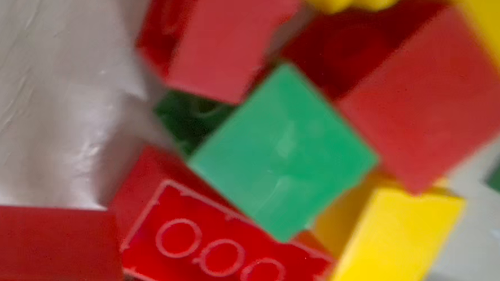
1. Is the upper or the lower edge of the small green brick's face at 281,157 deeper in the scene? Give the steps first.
Normal (right, down, forward): [0.46, 0.43, -0.78]
Result: the lower edge
